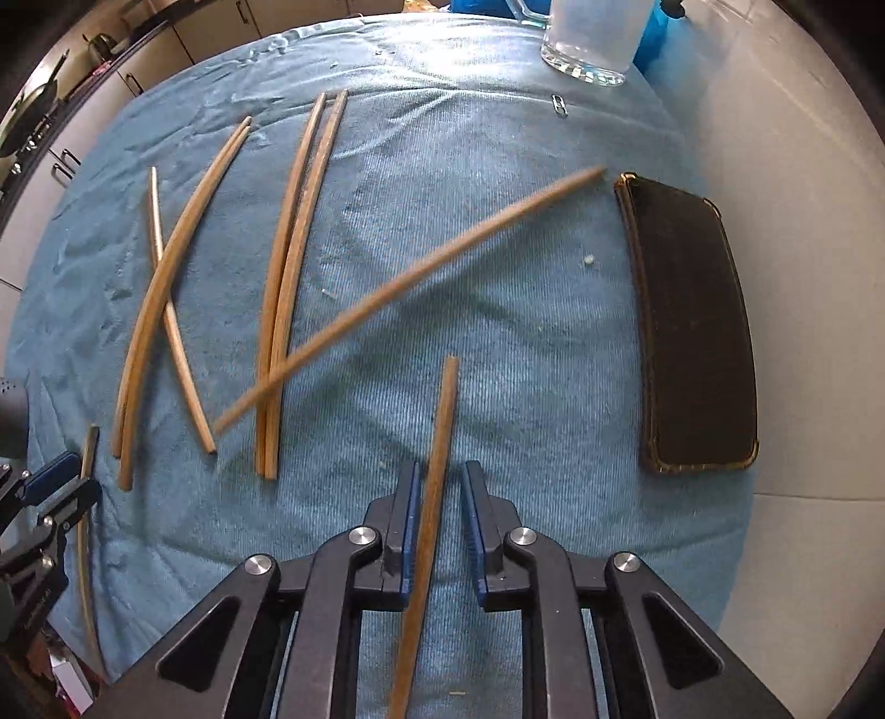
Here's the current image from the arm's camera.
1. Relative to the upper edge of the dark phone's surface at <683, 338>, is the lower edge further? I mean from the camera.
No.
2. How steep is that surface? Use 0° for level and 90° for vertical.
4 deg.
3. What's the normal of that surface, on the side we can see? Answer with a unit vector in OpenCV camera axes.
[-0.07, -0.23, -0.97]
